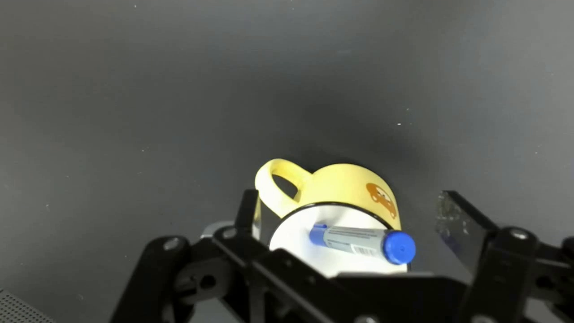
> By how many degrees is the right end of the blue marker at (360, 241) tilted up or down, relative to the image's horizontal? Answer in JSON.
{"direction": "down", "degrees": 8}
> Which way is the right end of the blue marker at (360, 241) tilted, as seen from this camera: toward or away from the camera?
Toward
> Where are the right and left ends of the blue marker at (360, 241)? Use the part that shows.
(415, 249) and (309, 234)
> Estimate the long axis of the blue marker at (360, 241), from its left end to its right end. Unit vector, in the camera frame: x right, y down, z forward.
x=0.38, y=-0.14, z=-0.91
